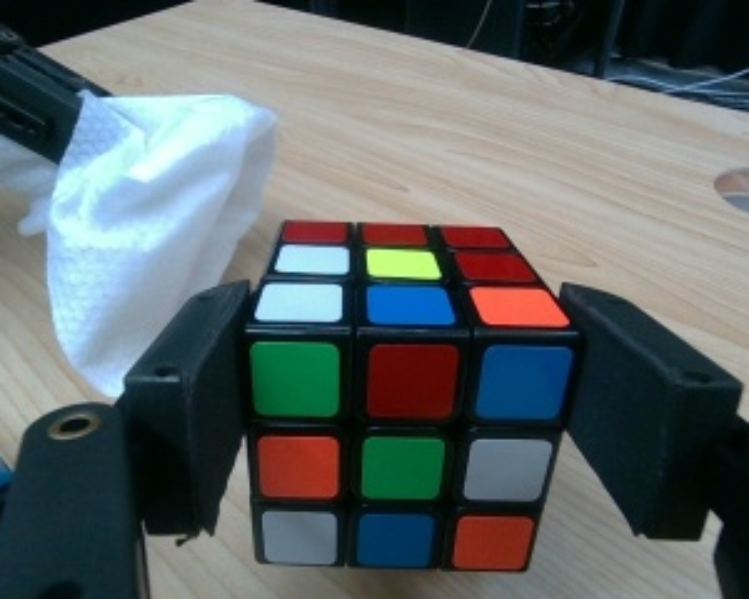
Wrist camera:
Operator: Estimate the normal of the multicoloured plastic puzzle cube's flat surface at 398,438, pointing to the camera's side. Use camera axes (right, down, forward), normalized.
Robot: x=0.04, y=0.45, z=-0.89
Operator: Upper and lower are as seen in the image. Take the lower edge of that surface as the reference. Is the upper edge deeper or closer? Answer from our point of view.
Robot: closer
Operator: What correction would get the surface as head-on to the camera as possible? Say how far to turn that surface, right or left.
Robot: turn it 5 degrees left
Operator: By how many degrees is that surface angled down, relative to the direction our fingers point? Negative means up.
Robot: 9
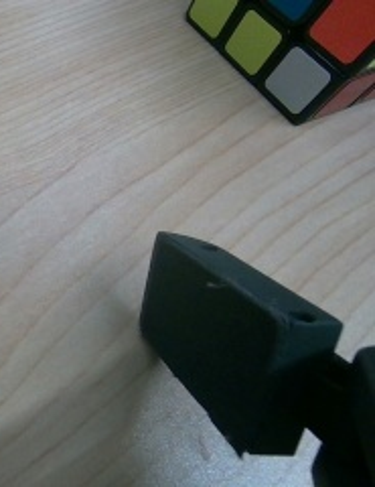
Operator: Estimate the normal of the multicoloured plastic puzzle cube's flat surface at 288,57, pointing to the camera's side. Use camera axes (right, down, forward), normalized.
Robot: x=-0.70, y=0.34, z=-0.62
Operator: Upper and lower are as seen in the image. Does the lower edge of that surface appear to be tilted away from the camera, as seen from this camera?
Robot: yes
